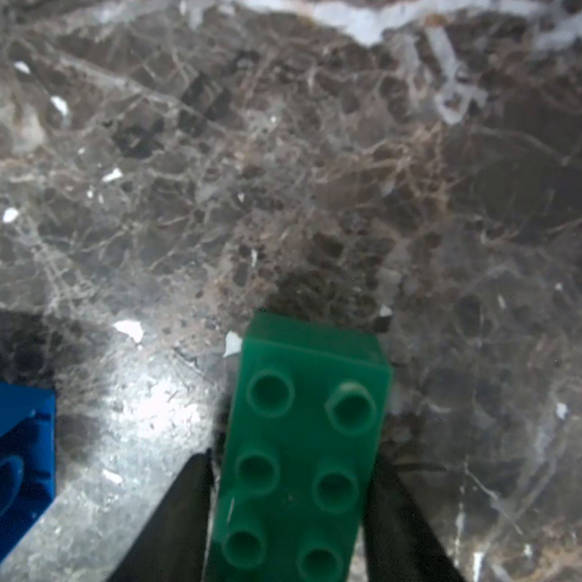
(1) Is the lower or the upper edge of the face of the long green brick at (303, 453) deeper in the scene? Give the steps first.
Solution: Normal (right, down, forward): x=-0.01, y=0.18, z=-0.98
Result: lower
